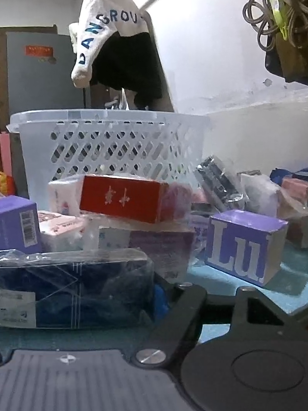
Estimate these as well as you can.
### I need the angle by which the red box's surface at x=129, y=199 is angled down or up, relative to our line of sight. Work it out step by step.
Normal (right, down, forward): x=0.00, y=0.12, z=-0.99
Result: 6° down.

